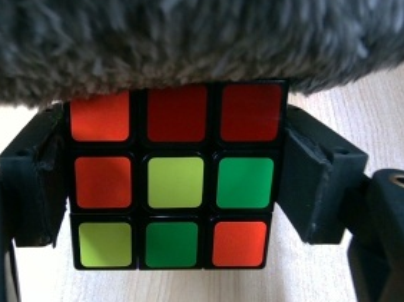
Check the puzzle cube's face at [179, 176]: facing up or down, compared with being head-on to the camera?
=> Down.
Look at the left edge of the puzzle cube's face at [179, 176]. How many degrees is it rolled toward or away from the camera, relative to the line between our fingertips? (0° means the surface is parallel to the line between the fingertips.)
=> Away from the camera by 1°.
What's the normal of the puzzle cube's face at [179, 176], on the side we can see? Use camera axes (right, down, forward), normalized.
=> x=0.15, y=0.32, z=-0.93
